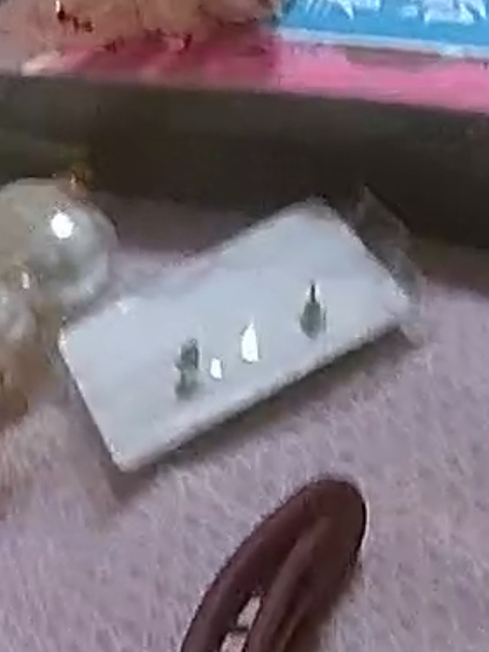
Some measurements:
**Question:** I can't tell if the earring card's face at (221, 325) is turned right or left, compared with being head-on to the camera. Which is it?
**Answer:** left

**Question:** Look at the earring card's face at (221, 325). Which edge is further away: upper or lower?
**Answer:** the upper edge

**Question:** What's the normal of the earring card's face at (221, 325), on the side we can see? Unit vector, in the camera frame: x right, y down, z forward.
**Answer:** [-0.25, -0.65, -0.72]

